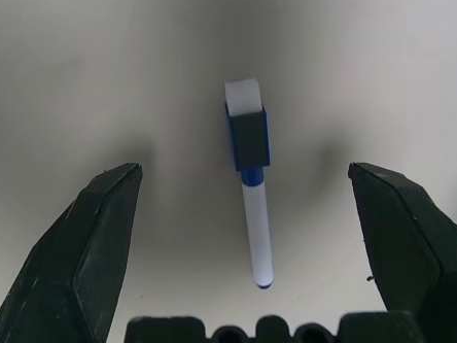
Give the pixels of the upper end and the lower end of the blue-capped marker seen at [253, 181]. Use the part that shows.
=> [242, 79] and [264, 288]
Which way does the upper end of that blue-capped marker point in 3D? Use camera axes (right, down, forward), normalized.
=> x=-0.11, y=-0.71, z=-0.70
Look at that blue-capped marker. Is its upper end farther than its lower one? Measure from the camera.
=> No
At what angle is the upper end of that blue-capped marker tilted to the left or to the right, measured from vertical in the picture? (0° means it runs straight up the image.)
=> 6 degrees left
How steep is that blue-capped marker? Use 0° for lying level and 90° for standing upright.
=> 3 degrees
